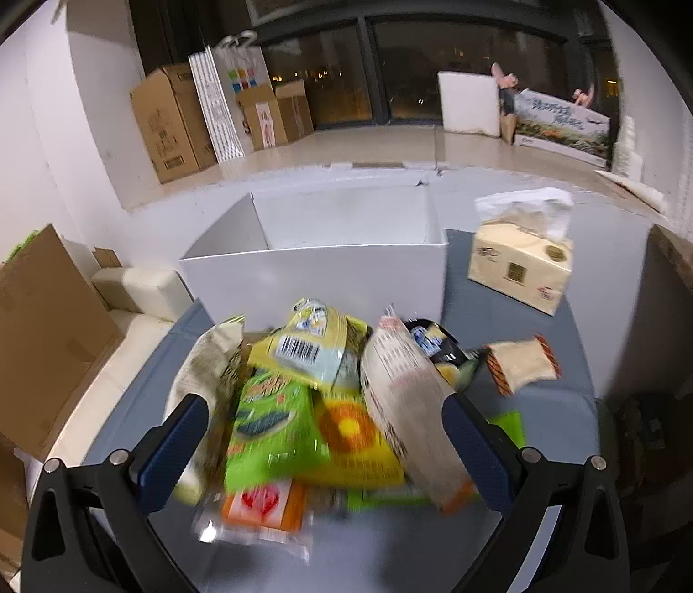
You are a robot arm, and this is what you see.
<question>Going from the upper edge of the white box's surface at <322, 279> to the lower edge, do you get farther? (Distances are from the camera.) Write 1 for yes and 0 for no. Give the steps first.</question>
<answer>Normal (right, down, forward): (-0.15, 0.66, -0.73)
Result: 1</answer>
